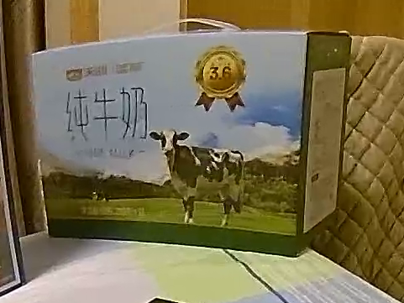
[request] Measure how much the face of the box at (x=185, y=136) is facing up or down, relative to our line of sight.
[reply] 10° down
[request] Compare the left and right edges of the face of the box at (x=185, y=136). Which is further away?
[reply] left
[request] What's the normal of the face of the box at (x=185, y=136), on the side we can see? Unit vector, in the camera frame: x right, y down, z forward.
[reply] x=-0.44, y=0.18, z=-0.88
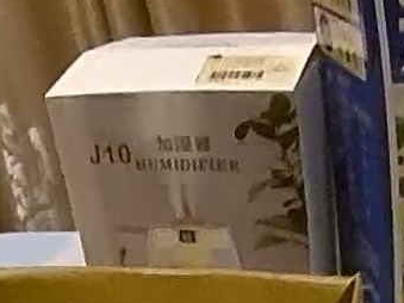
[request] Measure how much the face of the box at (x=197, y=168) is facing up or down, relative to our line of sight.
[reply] 21° down
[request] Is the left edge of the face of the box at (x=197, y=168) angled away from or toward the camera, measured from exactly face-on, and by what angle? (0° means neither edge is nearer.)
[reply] 18° away
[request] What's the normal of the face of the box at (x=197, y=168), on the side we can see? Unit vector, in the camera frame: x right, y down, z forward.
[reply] x=-0.28, y=0.33, z=-0.90
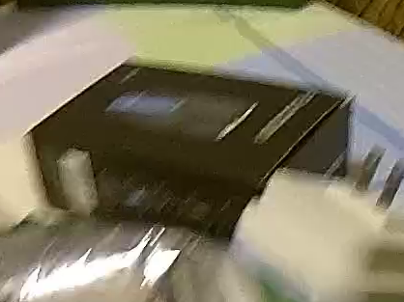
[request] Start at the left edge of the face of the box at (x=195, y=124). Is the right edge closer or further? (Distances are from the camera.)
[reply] closer
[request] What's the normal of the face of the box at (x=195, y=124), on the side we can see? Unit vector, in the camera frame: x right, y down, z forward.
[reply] x=-0.13, y=-0.84, z=-0.52
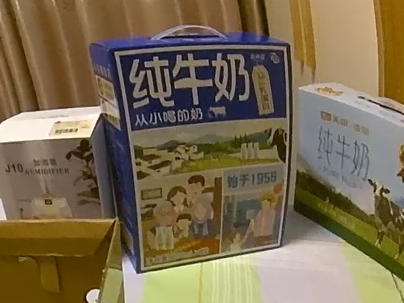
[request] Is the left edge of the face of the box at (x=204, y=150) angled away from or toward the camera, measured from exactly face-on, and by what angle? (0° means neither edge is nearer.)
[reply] 26° toward
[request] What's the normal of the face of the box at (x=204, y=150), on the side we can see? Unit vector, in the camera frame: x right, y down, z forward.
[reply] x=0.42, y=0.31, z=-0.86
